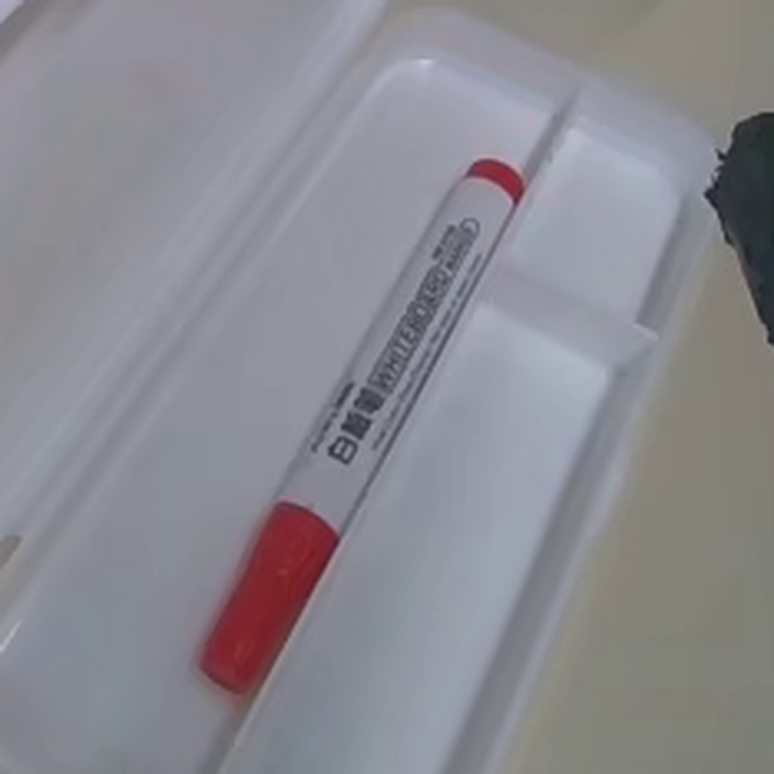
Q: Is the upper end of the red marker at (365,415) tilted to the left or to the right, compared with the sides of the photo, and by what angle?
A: To the right by 28 deg.
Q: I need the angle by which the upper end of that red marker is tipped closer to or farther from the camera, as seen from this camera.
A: Farther from the camera by 30 deg.
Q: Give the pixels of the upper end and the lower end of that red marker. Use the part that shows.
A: (500,161) and (221,685)
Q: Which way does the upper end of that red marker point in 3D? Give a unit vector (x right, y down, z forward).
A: x=0.41, y=-0.76, z=0.51
